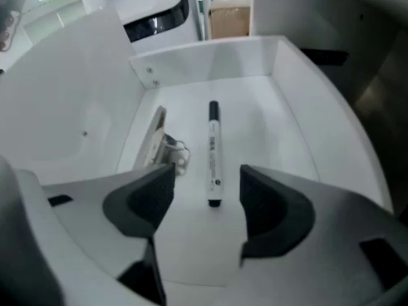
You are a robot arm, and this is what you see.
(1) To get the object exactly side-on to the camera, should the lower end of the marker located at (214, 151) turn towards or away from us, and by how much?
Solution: Turn it 15 degrees away from us.
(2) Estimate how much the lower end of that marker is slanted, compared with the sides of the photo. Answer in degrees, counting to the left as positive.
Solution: -1
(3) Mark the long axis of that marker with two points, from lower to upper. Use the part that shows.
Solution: (215, 206) and (214, 100)
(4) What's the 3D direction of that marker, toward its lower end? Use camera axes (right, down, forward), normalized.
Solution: [-0.02, 0.98, -0.21]
